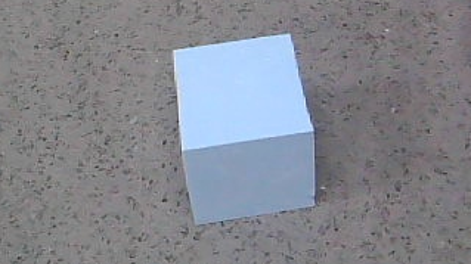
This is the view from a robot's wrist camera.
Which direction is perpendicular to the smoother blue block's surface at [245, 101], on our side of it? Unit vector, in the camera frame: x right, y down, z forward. x=-0.08, y=-0.59, z=-0.80
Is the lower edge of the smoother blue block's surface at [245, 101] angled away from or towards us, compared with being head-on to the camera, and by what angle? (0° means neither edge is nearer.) Towards us by 39 degrees.
